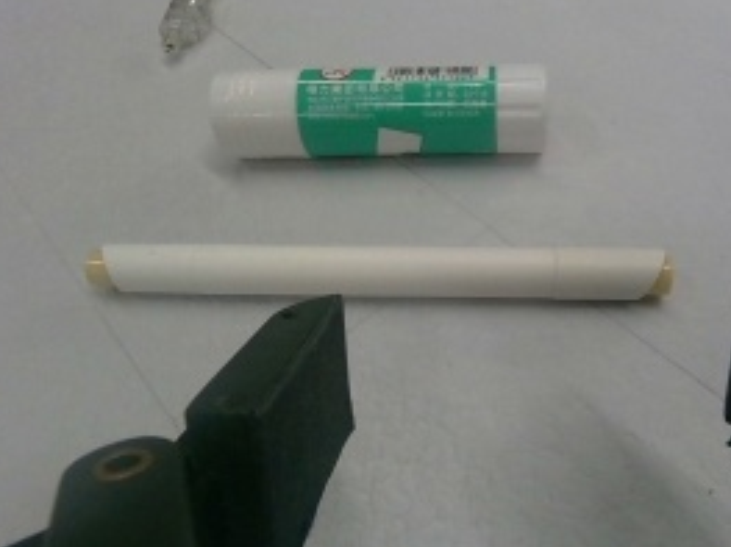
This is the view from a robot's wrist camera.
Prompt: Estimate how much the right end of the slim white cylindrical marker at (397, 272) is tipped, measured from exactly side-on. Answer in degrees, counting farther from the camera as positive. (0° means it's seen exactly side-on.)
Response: -13

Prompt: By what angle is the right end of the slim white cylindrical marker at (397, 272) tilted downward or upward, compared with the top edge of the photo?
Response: 1 deg down

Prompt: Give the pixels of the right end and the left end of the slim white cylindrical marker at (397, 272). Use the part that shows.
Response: (671, 277) and (87, 268)

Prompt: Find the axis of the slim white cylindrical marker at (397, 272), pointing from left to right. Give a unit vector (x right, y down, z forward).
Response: x=0.97, y=0.01, z=-0.24

